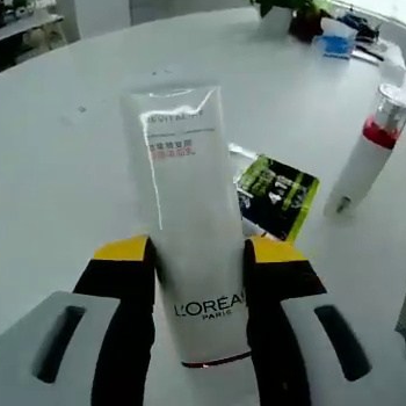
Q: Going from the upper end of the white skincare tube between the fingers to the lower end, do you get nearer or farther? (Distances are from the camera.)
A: farther
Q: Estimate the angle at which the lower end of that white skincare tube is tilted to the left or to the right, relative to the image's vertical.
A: right by 8 degrees
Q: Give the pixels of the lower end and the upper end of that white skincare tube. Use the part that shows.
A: [215, 364] and [177, 85]
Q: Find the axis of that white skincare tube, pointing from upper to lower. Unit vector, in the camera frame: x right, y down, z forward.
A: (0.13, 0.99, 0.11)
